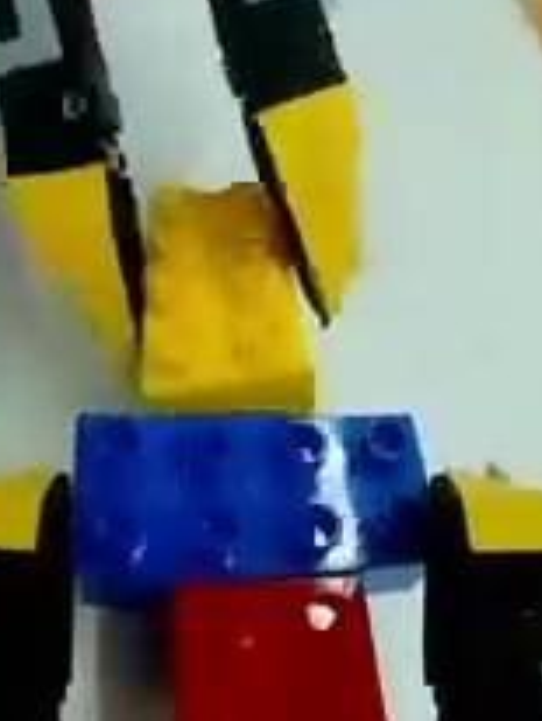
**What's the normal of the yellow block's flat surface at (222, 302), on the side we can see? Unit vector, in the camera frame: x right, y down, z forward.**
(-0.04, -0.52, -0.85)

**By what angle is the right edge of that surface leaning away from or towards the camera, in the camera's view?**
6° towards.

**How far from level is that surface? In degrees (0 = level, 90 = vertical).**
12°.

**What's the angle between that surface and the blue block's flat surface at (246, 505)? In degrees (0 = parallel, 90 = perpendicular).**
8°.

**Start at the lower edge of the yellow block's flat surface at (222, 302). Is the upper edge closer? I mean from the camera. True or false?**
False.

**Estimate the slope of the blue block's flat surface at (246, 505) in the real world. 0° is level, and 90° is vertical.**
5°.

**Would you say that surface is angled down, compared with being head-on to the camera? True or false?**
False.

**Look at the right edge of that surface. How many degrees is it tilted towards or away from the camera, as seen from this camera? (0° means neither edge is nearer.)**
4° away.

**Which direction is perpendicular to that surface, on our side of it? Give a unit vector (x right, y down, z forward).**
(0.10, -0.51, -0.86)

